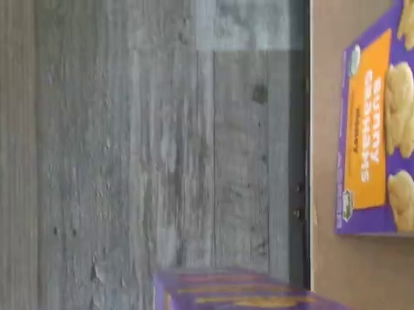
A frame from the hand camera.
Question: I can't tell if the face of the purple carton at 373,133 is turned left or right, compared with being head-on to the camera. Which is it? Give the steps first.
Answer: Normal (right, down, forward): x=-0.99, y=-0.04, z=-0.11
Result: Left

